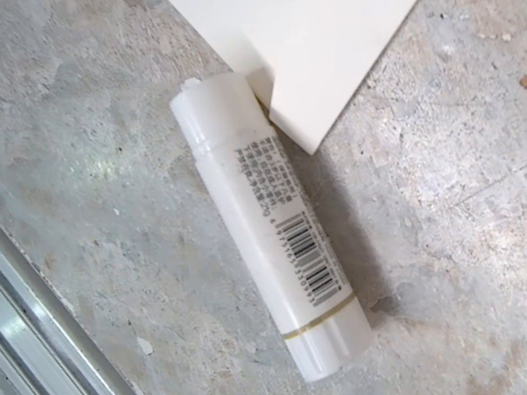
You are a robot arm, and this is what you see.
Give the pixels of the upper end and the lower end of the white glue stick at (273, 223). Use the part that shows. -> (198, 75) and (345, 365)
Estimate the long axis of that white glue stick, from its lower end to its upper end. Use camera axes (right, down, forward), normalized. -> x=-0.46, y=-0.89, z=0.07
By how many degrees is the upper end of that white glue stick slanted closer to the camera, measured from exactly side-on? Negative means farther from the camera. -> -2
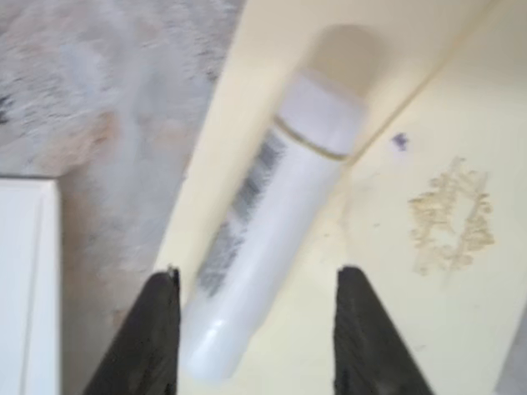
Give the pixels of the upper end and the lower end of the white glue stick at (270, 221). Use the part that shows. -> (339, 88) and (190, 374)
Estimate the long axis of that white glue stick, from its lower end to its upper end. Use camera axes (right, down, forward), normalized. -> x=0.47, y=-0.79, z=-0.39
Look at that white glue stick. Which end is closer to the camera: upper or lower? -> Upper
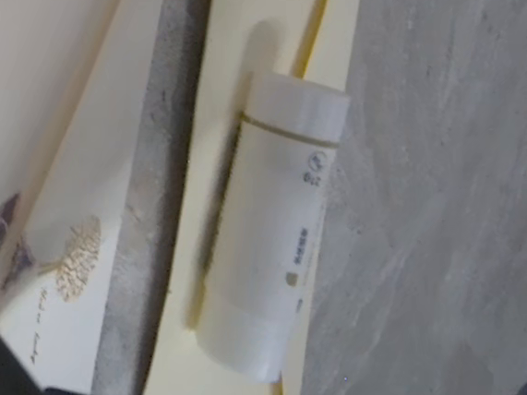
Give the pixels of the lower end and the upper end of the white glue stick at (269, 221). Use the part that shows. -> (237, 372) and (299, 79)
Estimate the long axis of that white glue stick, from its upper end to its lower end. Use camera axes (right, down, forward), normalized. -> x=-0.27, y=0.94, z=0.23
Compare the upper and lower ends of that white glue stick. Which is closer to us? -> Upper
